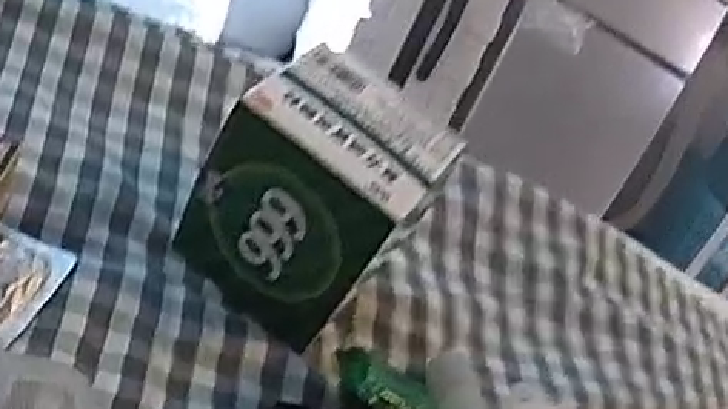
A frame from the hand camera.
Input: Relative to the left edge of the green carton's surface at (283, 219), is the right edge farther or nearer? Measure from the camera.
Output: nearer
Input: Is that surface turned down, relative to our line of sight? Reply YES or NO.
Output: YES
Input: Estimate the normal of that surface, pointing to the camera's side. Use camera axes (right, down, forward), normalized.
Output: (-0.44, 0.41, -0.80)
